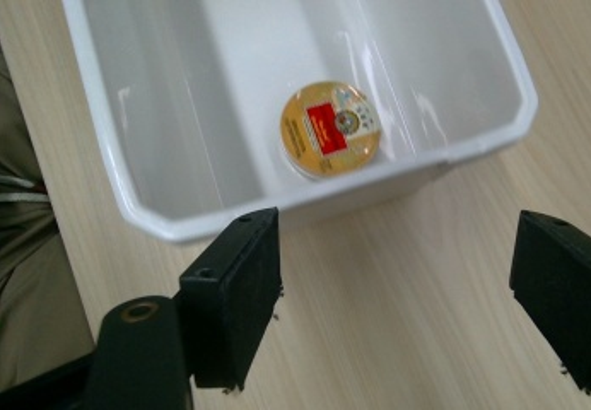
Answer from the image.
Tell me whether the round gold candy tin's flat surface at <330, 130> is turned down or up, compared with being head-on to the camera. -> up
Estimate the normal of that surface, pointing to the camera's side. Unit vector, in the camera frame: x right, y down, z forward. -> (-0.04, -0.17, -0.98)
